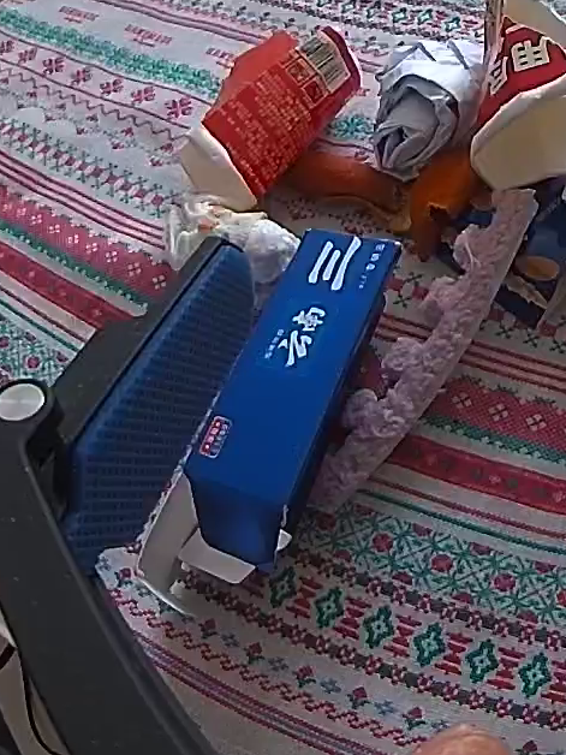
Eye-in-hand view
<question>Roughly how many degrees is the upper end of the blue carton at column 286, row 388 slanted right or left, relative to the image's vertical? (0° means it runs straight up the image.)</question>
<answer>Right by 25°</answer>
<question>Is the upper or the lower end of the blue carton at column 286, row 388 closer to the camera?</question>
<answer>Lower</answer>
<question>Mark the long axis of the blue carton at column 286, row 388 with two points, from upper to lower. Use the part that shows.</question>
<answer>column 363, row 227 and column 214, row 548</answer>
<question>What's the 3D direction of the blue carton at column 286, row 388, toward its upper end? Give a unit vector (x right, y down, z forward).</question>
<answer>[0.41, -0.84, 0.36]</answer>
